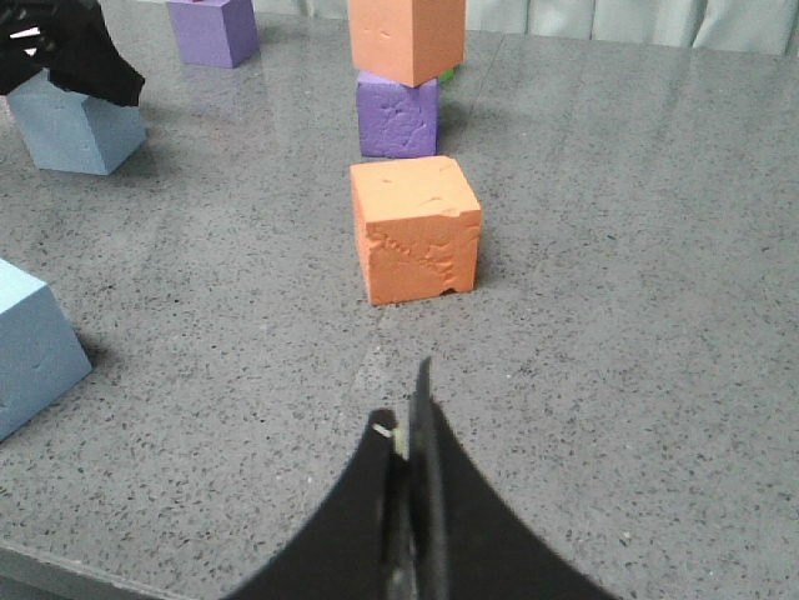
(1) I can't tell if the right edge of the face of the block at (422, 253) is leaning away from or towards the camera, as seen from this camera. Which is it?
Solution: Away.
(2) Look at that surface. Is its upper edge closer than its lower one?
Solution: Yep.
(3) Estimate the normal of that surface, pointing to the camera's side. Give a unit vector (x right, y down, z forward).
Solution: [0.21, 0.66, -0.72]
